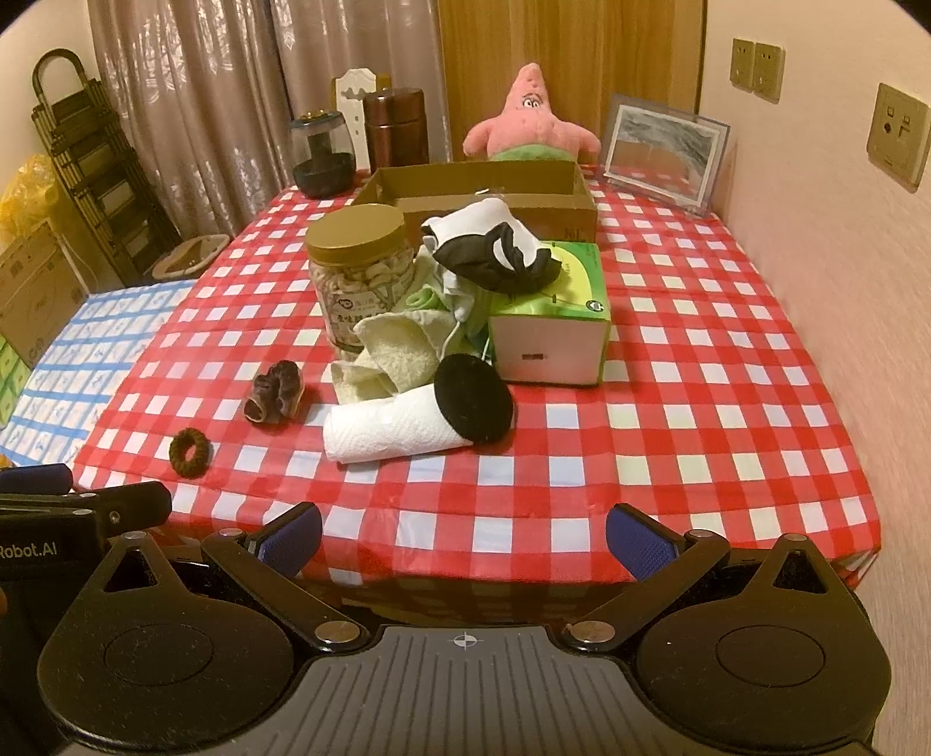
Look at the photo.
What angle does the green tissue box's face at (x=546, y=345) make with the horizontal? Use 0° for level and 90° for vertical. 89 deg
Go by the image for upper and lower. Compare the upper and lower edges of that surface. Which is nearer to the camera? Upper
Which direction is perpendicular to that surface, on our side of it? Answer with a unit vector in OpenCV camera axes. [-0.15, 0.71, -0.69]
